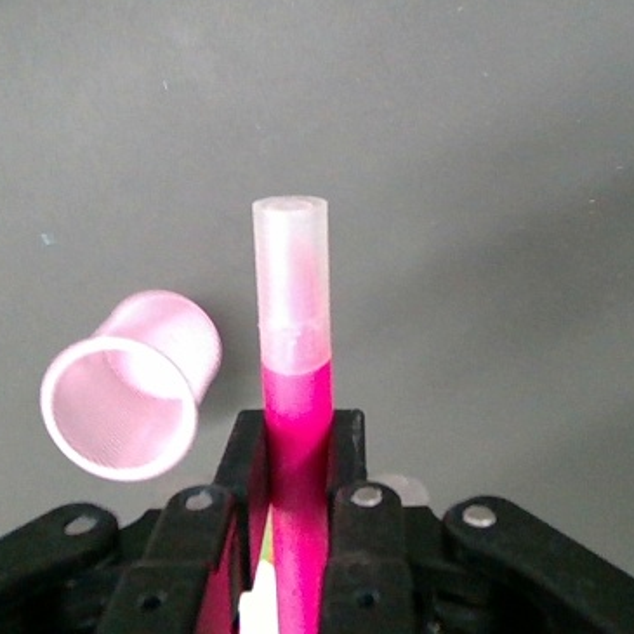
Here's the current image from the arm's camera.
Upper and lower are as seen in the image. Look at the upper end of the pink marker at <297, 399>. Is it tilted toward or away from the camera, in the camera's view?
Toward.
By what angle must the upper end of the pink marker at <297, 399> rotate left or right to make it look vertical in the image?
Turn it right by 1°.
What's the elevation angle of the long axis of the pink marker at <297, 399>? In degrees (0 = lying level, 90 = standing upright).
2°.
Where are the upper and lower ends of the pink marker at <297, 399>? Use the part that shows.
<293, 196> and <302, 633>
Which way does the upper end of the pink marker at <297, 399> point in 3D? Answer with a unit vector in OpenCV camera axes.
(-0.01, -0.94, -0.34)
